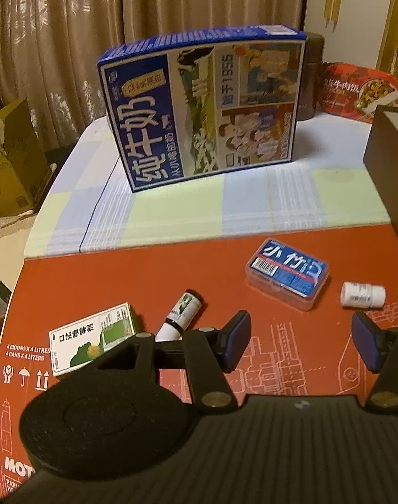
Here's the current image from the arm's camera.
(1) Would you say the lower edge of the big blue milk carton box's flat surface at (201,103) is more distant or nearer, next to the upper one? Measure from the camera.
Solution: More distant
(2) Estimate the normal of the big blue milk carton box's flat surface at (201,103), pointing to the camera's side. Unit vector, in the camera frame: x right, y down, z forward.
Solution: [0.15, 0.77, -0.62]
